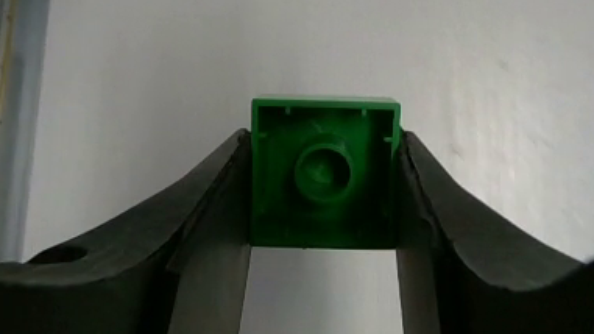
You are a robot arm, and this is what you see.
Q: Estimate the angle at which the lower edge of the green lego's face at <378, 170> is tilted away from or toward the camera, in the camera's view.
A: Toward the camera by 5 deg
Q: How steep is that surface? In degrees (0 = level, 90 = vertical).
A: 9 deg
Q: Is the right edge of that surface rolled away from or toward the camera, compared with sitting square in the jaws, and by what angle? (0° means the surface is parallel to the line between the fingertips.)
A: Away from the camera by 7 deg
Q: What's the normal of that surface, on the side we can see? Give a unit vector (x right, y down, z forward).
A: [0.03, -0.10, -0.99]
